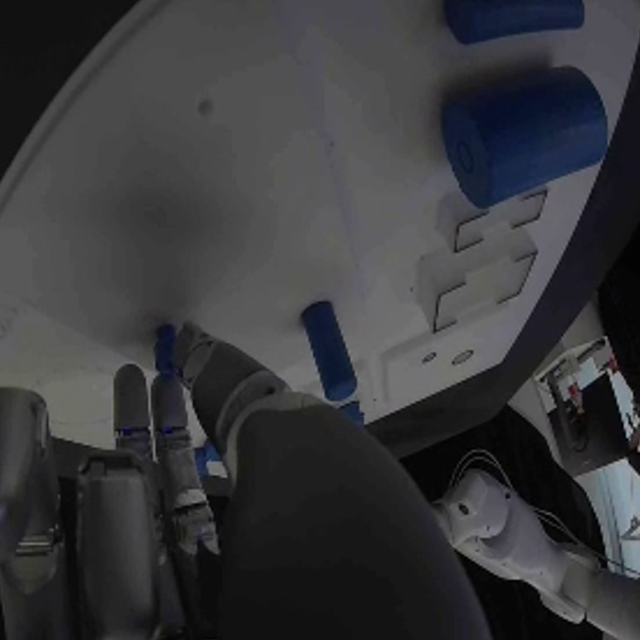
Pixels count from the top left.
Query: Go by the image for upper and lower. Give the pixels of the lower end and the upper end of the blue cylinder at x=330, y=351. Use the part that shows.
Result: x=345, y=399 and x=314, y=303
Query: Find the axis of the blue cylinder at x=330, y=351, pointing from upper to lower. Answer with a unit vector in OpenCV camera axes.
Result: x=0.35, y=0.83, z=-0.44
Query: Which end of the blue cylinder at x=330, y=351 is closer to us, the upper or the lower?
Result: The lower end.
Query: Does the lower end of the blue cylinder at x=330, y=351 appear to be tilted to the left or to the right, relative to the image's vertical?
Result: To the right.
